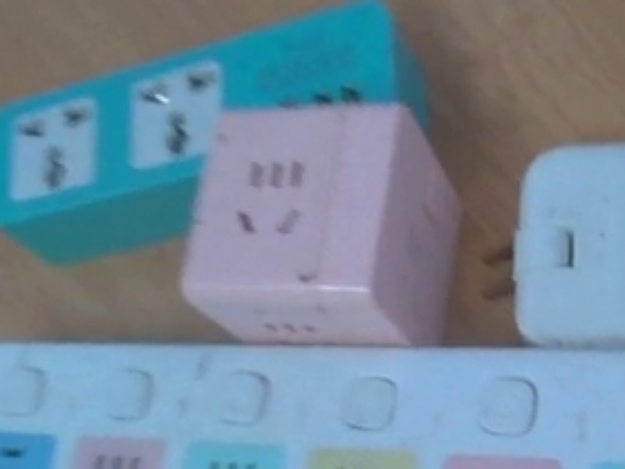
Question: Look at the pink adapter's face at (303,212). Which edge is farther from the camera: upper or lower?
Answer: The upper edge.

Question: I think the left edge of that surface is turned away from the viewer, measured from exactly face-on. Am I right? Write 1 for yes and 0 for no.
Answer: 1

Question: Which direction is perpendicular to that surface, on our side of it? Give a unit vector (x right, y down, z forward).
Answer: x=-0.43, y=-0.46, z=-0.78

